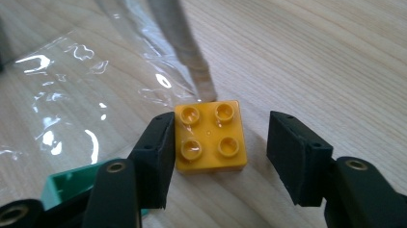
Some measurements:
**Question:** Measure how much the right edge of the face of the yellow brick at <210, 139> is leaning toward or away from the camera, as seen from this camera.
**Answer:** 5 degrees toward.

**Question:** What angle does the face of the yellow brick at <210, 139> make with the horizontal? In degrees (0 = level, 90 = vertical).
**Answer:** 3 degrees.

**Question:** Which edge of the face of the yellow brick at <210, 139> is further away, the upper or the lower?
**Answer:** Upper.

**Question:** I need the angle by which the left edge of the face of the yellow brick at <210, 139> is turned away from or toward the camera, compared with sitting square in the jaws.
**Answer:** 7 degrees away.

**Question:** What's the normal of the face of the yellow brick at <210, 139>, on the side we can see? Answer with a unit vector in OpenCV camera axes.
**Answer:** [-0.11, -0.34, -0.94]

